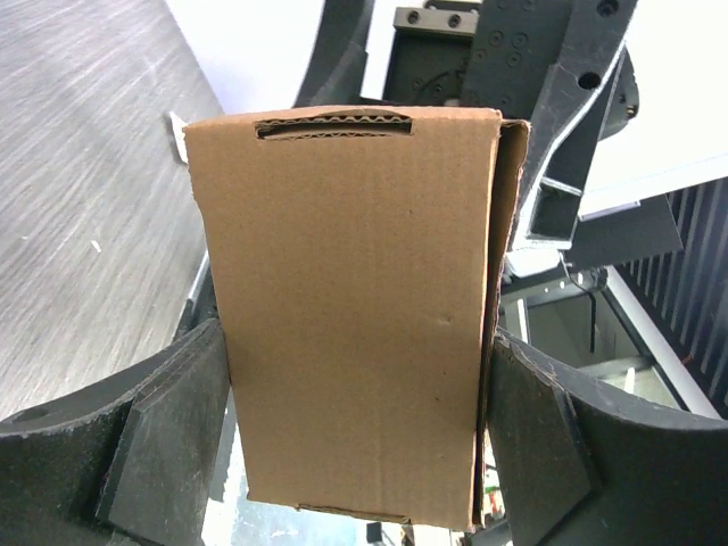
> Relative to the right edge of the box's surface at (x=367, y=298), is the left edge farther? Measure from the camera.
yes
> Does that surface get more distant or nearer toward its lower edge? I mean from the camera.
more distant
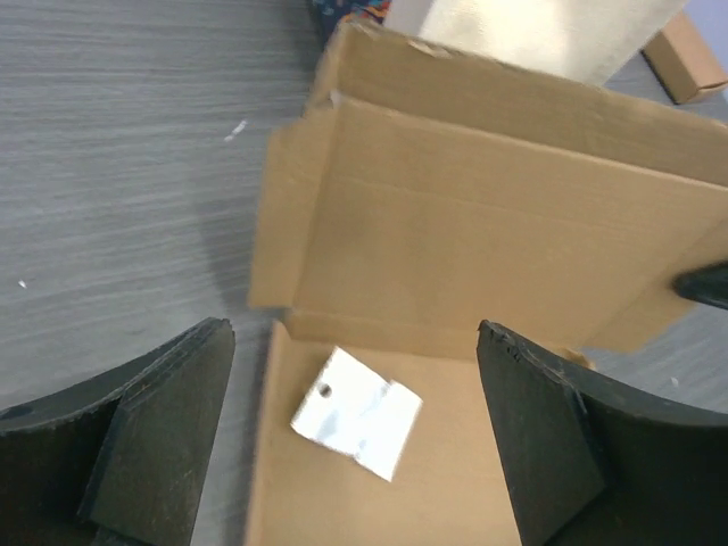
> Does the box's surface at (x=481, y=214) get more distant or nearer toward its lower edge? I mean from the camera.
more distant
